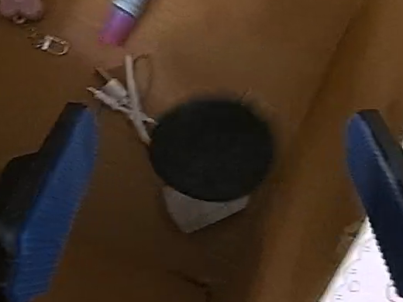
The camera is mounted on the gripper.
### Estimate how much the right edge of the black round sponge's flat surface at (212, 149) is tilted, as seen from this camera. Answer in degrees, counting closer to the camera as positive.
-1

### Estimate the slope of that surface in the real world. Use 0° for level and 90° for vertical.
10 degrees.

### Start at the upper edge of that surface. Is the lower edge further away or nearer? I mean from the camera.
Nearer.

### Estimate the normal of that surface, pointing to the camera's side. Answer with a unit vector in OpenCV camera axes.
[-0.01, -0.17, -0.99]

